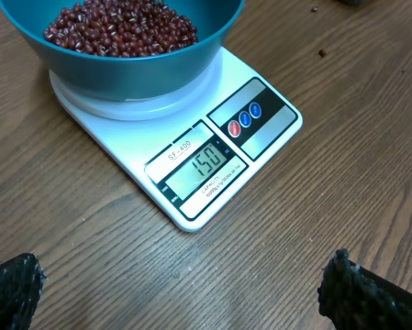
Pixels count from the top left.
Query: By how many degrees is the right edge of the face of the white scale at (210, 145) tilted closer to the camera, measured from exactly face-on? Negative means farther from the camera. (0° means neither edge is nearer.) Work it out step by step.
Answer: Normal (right, down, forward): (0.20, -0.37, -0.91)
Result: -14
